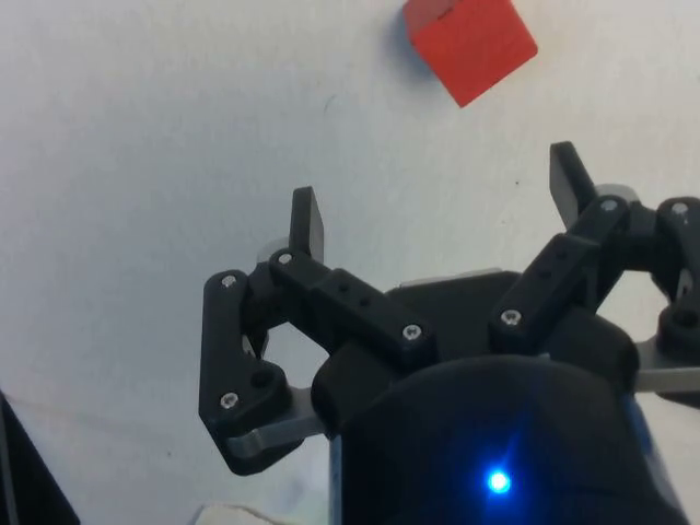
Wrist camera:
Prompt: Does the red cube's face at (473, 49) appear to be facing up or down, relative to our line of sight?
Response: down

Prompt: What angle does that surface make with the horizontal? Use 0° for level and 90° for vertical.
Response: 2 degrees

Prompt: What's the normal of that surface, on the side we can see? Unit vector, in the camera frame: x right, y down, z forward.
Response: [0.00, 0.65, -0.76]

